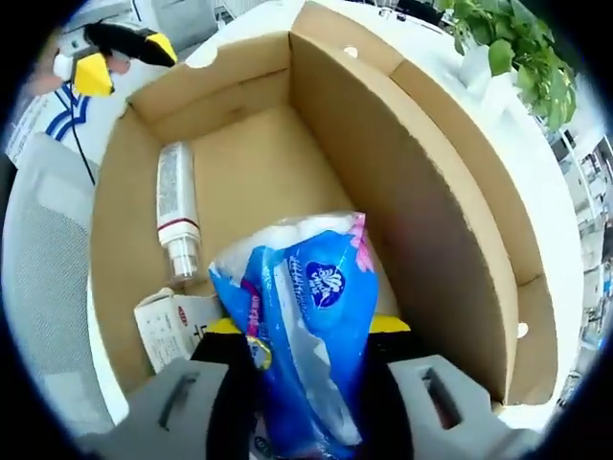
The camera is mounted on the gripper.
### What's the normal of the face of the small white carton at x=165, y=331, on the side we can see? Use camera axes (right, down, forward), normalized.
x=0.01, y=-0.34, z=-0.94

